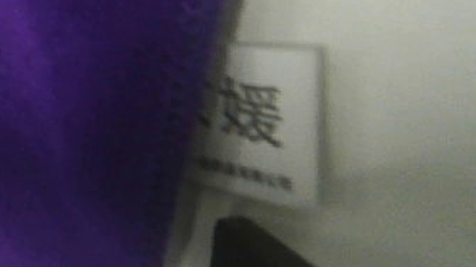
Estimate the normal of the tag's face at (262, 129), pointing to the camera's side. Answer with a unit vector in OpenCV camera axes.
[-0.29, 0.38, -0.88]
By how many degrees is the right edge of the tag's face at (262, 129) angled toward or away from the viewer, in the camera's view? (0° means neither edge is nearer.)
16 degrees toward
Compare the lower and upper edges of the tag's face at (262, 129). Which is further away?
Lower
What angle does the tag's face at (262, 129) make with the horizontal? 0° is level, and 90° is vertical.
0 degrees
